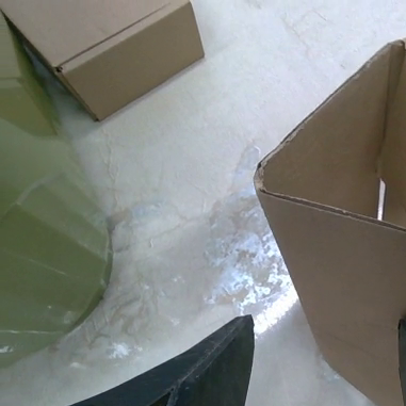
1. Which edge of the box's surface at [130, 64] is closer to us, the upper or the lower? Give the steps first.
Normal (right, down, forward): [0.58, 0.71, -0.40]
Result: The upper edge
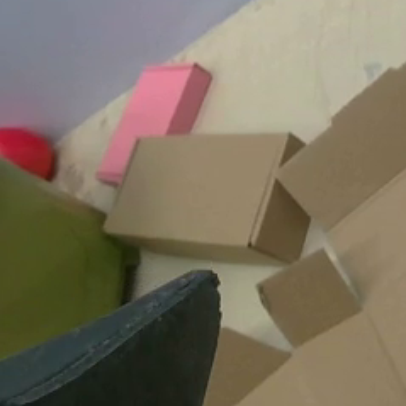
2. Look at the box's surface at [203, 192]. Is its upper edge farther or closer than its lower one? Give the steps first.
Normal (right, down, forward): [-0.70, -0.36, -0.62]
Result: Farther
